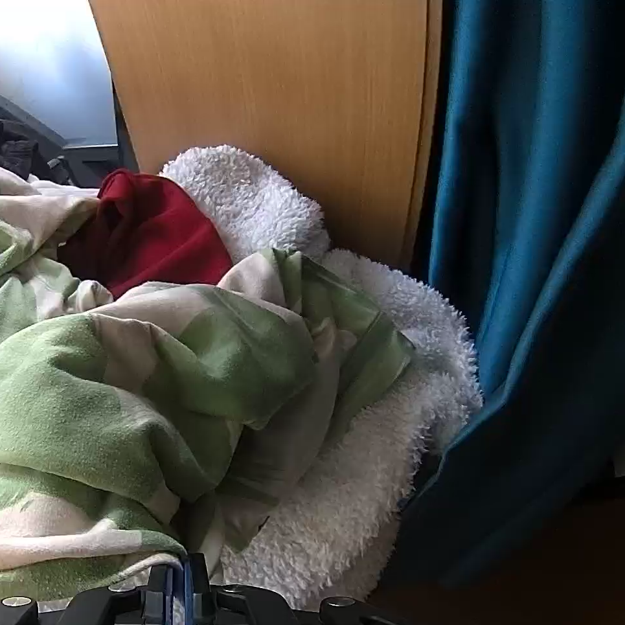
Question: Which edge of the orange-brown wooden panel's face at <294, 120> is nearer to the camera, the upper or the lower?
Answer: The upper edge

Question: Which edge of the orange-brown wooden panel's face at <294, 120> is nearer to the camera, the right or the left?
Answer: The right edge

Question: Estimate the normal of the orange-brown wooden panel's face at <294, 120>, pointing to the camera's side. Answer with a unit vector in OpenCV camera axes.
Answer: [-0.39, 0.62, -0.68]

